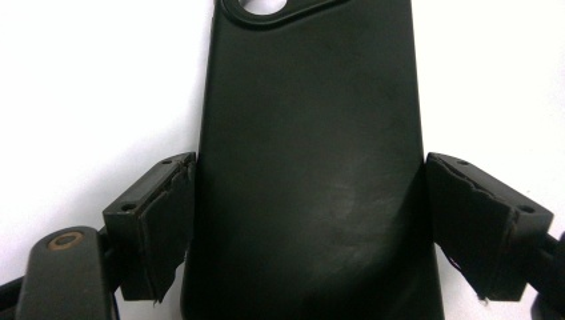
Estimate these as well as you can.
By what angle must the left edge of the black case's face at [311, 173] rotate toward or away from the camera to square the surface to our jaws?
0 deg

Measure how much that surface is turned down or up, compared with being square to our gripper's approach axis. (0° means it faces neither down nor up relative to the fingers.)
Up by 33 deg

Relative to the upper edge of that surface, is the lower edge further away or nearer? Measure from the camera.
Nearer

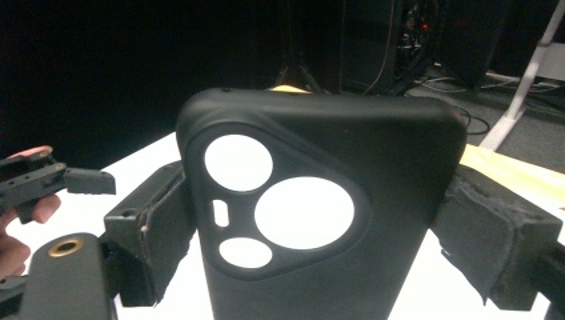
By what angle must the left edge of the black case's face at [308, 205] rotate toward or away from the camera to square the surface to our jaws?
0 deg

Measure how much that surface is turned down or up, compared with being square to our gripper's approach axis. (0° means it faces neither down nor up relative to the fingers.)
Down by 8 deg

